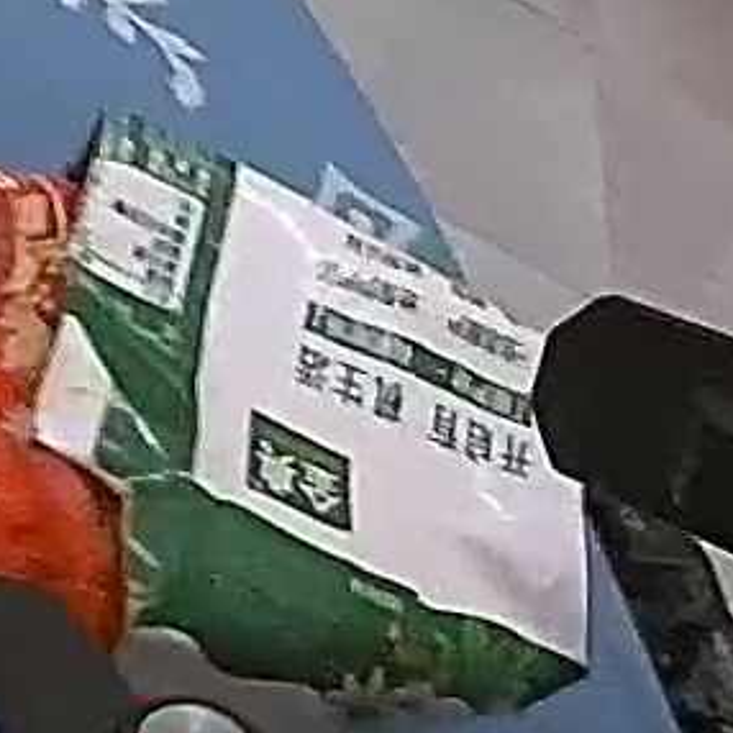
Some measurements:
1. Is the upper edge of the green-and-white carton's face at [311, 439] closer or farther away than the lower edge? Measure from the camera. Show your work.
Normal (right, down, forward): [0.53, -0.63, -0.57]
Result: farther away
